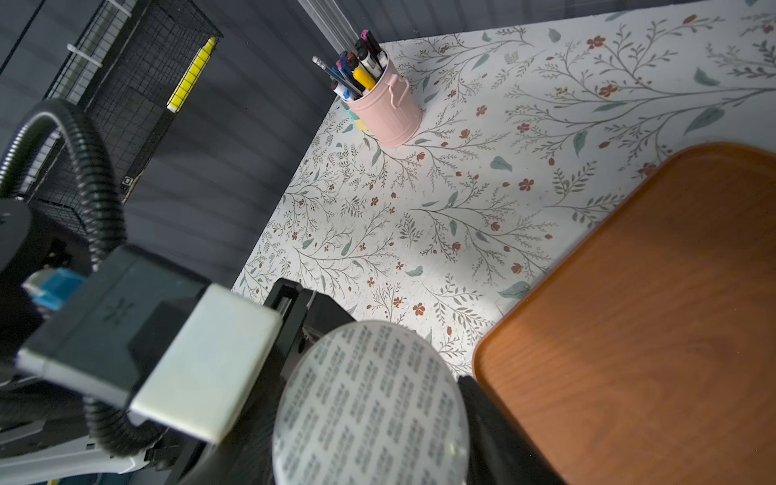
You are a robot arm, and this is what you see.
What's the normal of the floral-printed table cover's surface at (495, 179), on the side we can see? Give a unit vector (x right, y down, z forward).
x=-0.54, y=-0.33, z=-0.78

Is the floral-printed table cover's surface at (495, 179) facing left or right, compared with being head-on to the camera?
Left.

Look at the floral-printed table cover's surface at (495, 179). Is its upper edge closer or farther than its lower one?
Farther.

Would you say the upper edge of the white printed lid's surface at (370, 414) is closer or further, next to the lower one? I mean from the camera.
Further.

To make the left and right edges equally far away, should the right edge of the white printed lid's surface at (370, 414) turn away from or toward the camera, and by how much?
Turn it 2 degrees toward the camera.

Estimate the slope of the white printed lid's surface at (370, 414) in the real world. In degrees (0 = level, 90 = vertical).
40 degrees.

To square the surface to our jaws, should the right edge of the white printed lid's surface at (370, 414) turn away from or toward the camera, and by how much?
Turn it 3 degrees toward the camera.

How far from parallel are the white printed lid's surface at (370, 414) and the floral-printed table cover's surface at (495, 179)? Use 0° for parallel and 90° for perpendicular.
41 degrees.

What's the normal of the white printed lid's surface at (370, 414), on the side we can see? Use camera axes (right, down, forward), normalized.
x=0.09, y=-0.63, z=-0.77

